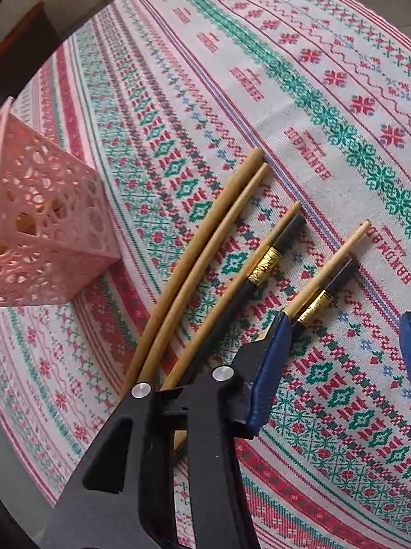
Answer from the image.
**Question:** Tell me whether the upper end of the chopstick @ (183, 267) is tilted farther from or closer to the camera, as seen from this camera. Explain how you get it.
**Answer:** Ends: upper (262, 150); lower (125, 393)
Axis, lower to upper (right, down, forward): (0.52, -0.84, -0.15)
Result: closer

